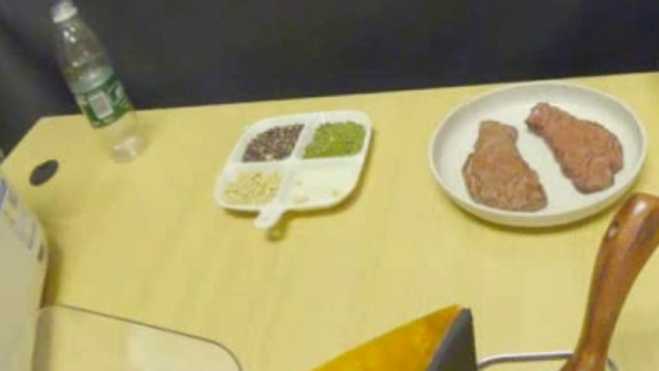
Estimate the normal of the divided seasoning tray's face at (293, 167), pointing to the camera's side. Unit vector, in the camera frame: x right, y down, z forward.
(-0.28, -0.72, -0.64)
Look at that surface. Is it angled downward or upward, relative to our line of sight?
up
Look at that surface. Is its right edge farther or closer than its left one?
closer
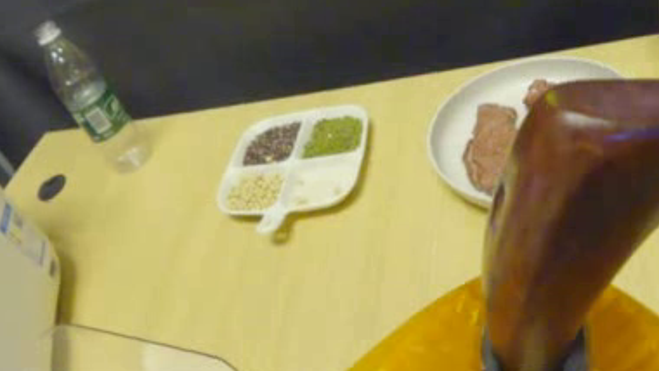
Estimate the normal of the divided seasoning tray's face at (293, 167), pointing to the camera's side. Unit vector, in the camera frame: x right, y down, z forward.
(-0.38, -0.65, -0.66)
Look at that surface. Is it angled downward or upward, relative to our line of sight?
up
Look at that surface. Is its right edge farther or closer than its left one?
closer
